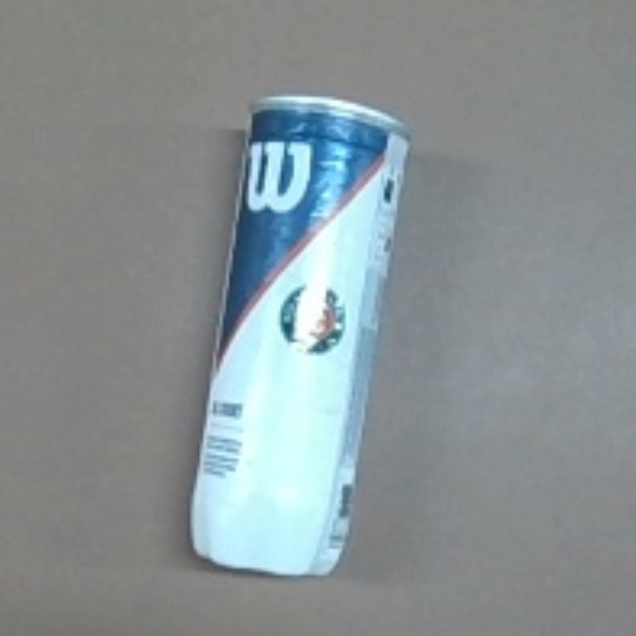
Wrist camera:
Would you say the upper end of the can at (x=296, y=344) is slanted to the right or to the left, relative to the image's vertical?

Right

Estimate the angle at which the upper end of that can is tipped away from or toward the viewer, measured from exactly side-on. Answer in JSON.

{"direction": "away", "degrees": 3}

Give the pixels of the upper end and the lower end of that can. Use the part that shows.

(x=332, y=99) and (x=263, y=572)

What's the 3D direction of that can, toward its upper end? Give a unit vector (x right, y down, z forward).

(0.15, -0.99, 0.08)

